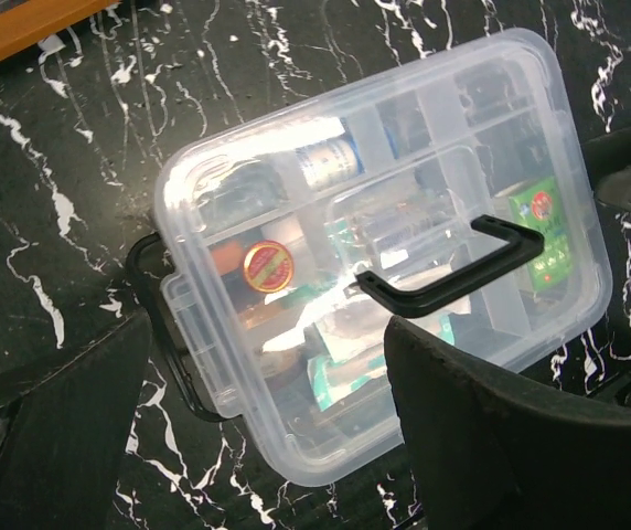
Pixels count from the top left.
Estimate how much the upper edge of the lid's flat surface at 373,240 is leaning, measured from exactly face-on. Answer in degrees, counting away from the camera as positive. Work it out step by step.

Normal (right, down, forward): x=0.38, y=0.07, z=-0.92
Result: -1

